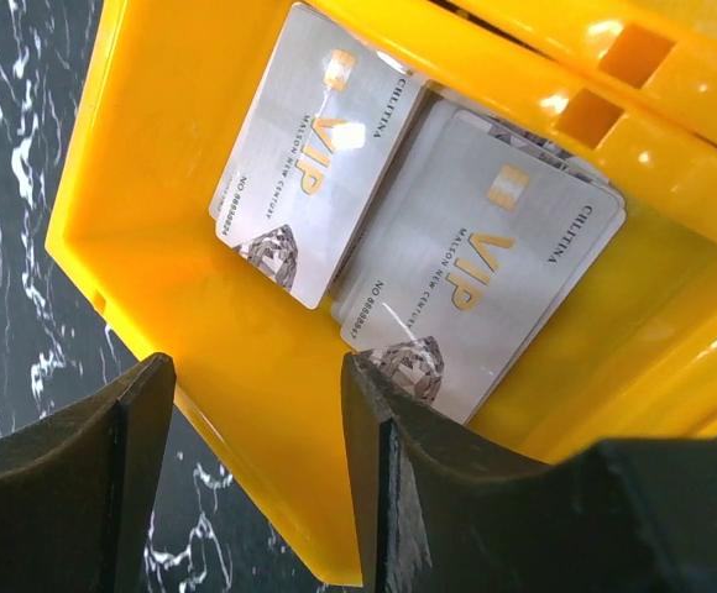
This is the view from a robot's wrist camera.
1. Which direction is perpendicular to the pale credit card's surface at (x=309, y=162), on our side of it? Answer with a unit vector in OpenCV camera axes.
[-0.44, 0.23, -0.87]
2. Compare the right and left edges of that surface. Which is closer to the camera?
the right edge
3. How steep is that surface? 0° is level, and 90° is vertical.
5 degrees
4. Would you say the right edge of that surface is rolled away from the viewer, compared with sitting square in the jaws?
no
